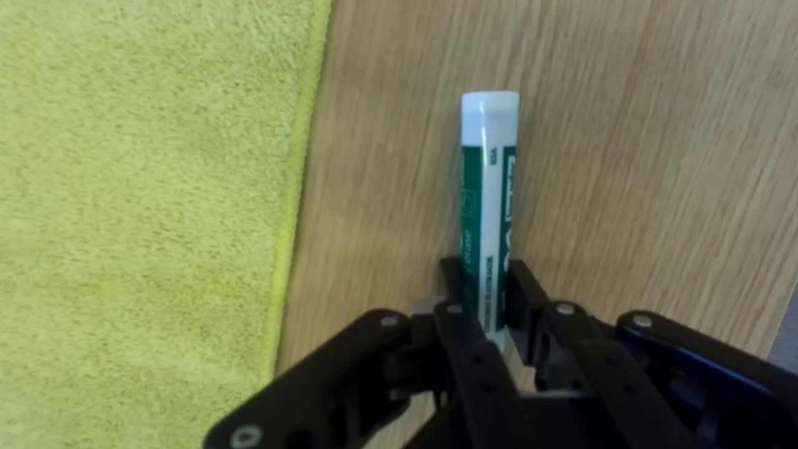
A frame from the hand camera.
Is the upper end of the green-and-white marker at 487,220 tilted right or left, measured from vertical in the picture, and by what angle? 2 degrees right
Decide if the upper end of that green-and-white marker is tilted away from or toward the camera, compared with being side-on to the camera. toward
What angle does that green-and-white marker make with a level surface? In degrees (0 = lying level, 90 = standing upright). 1 degree
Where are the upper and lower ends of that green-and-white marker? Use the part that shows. 491,91 and 484,348
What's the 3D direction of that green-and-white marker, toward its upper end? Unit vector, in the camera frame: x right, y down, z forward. (-0.01, -0.98, -0.21)
